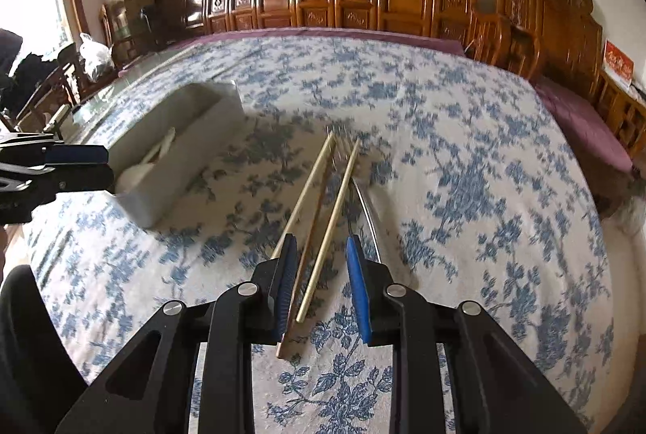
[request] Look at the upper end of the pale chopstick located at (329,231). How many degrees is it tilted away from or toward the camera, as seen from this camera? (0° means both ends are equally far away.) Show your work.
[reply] Ends: upper (358,139); lower (299,323)
Axis, lower to upper (right, down, forward): (0.28, -0.82, 0.50)
Result: 32° away from the camera
